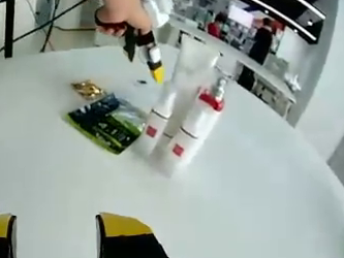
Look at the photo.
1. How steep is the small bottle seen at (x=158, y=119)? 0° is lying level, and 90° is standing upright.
84 deg
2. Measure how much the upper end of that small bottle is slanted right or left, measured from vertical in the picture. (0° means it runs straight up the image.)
right by 26 deg
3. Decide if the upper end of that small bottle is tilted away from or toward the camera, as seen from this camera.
toward
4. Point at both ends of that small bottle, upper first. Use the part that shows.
(x=174, y=84) and (x=140, y=154)
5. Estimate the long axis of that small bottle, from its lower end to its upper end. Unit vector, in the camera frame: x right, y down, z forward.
(0.45, -0.80, -0.40)
